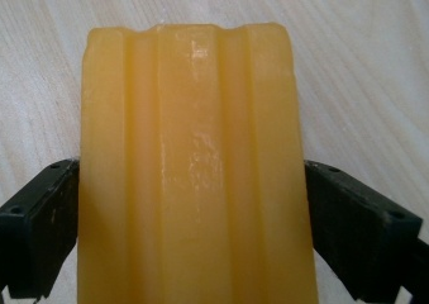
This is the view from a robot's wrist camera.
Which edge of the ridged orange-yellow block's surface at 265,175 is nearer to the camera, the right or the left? Left.
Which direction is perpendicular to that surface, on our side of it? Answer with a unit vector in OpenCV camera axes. (0.18, -0.16, -0.97)
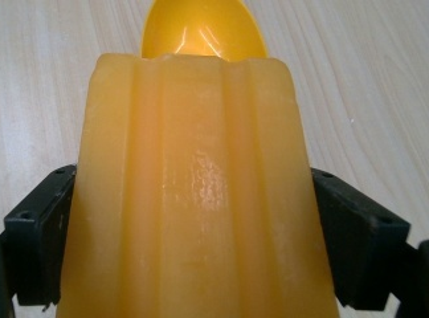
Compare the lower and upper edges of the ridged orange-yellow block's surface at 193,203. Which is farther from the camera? Upper.
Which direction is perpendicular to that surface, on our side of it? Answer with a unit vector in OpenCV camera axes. (0.17, -0.30, -0.94)
